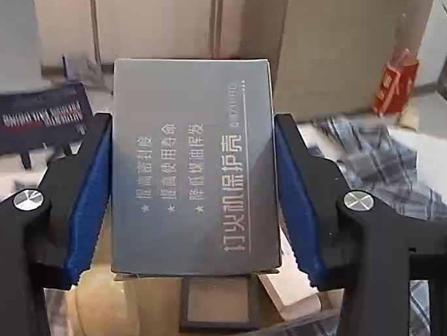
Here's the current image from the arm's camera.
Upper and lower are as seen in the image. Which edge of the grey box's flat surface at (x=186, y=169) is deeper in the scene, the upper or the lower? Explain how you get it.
Normal (right, down, forward): (0.10, -0.16, -0.98)
Result: Upper.
